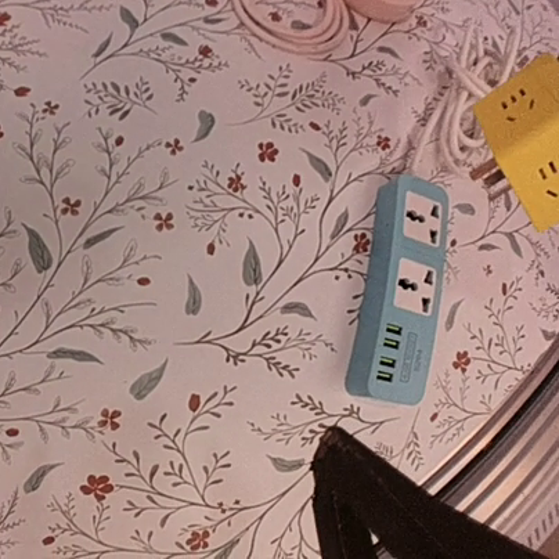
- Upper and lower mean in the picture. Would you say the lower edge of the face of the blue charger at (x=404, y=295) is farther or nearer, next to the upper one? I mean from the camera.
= nearer
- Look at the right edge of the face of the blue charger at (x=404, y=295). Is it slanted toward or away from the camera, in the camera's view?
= away
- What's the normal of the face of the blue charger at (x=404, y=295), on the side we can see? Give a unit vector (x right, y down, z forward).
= x=0.34, y=-0.14, z=-0.93
